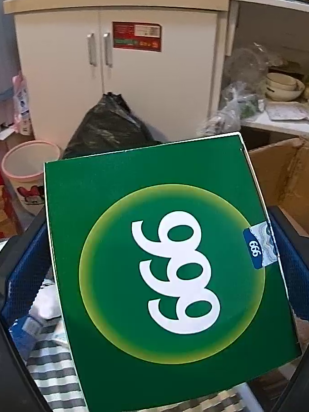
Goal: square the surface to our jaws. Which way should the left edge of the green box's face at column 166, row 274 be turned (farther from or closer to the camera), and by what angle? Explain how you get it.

Normal (right, down, forward): [0.04, -0.30, -0.95]
Line between the fingertips: [1.00, 0.01, -0.01]
Result: turn it farther from the camera by 2°

